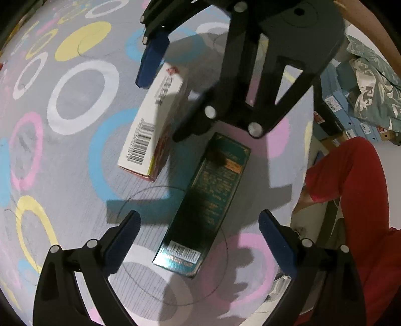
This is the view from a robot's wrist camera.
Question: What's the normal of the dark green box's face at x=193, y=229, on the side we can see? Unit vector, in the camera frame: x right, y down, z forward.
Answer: (0.14, -0.12, -0.98)

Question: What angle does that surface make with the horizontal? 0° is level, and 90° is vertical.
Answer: 4 degrees.

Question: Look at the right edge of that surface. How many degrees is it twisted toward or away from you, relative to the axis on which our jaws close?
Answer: 7 degrees away.

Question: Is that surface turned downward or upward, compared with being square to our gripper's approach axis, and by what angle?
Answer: 20 degrees up.

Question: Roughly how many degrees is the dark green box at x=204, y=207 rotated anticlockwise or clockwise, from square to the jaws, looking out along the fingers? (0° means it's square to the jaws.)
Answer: 26 degrees clockwise.

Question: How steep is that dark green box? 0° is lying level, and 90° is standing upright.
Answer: 2 degrees.

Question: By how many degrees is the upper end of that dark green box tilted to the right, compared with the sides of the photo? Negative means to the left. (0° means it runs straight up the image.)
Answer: 24

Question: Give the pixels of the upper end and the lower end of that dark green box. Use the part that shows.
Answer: x=233, y=139 and x=173, y=273

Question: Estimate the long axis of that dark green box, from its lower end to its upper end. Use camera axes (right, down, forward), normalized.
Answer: (0.40, -0.89, 0.20)

